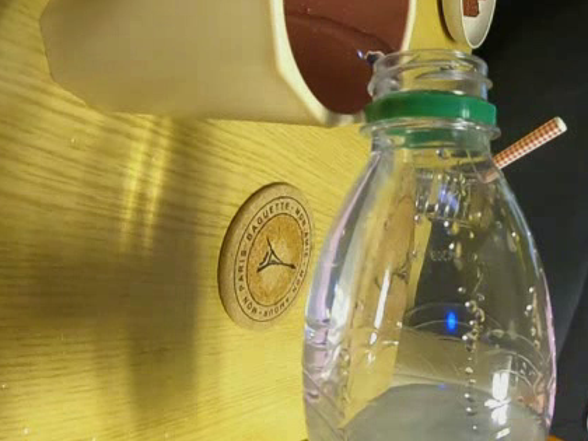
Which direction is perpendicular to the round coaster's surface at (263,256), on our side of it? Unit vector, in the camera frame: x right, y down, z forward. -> (0.83, 0.01, -0.55)
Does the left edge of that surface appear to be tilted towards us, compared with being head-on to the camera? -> yes
